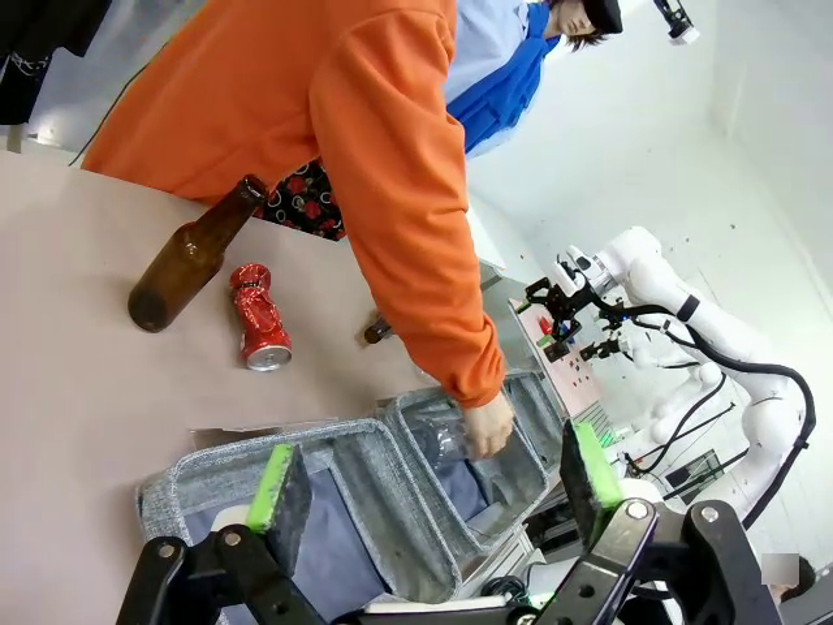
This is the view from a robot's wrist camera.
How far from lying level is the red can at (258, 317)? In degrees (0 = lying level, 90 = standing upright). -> 2°
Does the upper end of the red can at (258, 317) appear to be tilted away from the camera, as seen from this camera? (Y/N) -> Y
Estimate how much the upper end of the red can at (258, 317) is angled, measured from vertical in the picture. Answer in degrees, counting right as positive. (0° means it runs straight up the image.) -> -14
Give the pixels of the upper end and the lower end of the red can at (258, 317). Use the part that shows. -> (246, 264) and (272, 370)
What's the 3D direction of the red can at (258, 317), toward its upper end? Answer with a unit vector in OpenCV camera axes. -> (-0.36, -0.83, 0.43)
